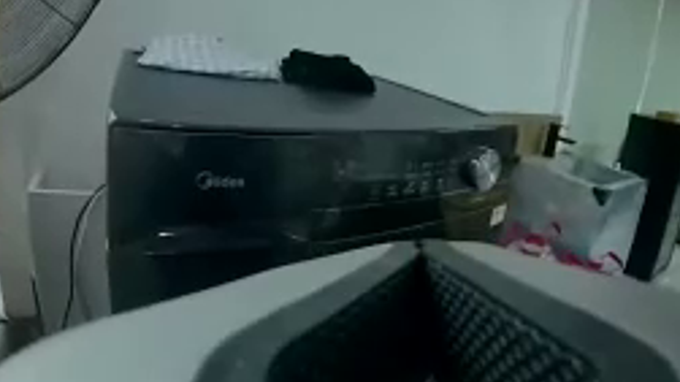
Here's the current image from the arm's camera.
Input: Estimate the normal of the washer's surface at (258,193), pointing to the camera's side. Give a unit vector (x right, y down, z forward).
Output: x=0.46, y=0.40, z=-0.79
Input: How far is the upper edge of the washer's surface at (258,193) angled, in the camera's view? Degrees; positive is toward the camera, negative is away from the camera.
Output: 26
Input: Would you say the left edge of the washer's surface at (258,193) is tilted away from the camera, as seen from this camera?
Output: nope
